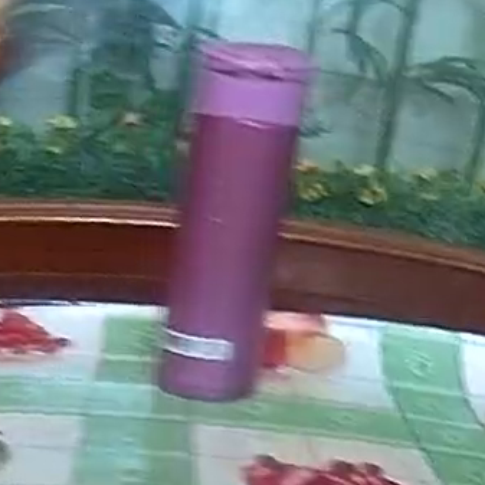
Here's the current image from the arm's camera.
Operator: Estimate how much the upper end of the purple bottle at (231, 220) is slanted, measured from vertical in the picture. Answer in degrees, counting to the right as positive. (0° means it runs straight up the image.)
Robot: 8
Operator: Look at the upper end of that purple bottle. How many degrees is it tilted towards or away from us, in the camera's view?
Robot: Towards by 9 deg
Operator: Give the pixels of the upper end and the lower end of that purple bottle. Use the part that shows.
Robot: (259, 42) and (208, 402)
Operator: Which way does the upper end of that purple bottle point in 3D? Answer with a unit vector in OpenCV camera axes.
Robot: (0.12, -0.98, -0.17)
